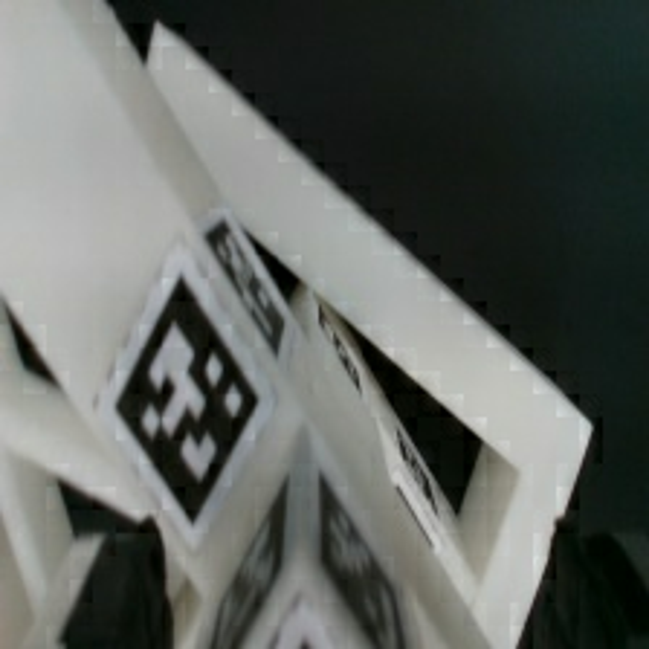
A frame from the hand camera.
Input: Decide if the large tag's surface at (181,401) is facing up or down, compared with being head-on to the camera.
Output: Down
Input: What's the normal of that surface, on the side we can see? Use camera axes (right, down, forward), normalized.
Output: [0.00, 0.18, -0.98]
